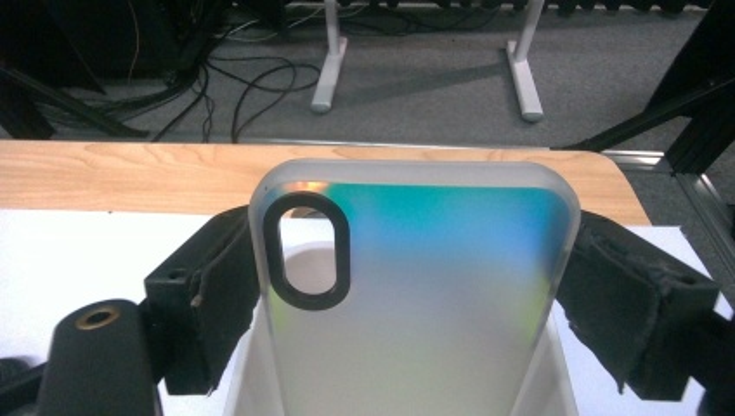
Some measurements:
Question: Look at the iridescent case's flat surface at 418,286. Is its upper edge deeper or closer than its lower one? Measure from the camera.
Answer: closer

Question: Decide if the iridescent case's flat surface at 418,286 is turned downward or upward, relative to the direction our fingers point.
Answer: downward

